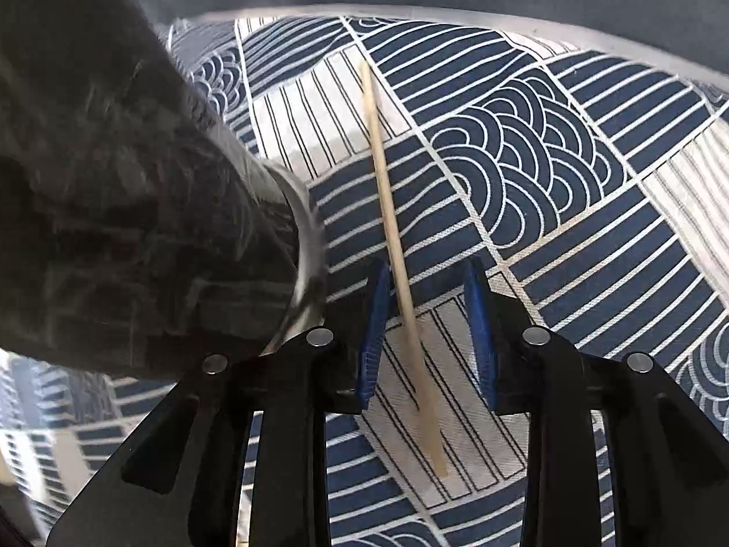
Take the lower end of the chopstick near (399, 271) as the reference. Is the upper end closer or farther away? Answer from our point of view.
Farther away
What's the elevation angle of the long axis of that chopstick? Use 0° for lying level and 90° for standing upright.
0°
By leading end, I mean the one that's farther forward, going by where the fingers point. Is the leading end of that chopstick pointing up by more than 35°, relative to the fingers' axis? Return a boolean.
True
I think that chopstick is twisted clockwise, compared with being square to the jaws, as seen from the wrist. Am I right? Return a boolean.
False
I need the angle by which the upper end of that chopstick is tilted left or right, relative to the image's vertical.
11° left
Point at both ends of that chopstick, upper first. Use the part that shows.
(364, 59) and (443, 477)
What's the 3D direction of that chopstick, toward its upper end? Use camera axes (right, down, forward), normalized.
x=-0.14, y=-0.96, z=0.26
